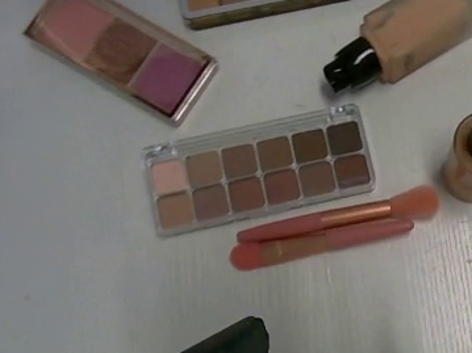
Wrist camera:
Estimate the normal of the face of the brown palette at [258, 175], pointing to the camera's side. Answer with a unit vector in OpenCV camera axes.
x=-0.28, y=-0.30, z=-0.91
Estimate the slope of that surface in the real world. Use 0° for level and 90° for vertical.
1 degree
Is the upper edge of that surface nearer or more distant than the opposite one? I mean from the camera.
more distant
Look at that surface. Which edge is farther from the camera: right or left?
left
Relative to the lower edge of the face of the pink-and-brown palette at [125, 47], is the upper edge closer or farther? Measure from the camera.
farther
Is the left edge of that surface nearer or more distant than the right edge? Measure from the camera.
more distant
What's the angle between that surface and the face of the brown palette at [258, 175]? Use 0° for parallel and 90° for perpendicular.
1 degree
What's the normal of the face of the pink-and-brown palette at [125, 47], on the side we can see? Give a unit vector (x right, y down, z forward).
x=-0.26, y=-0.31, z=-0.91
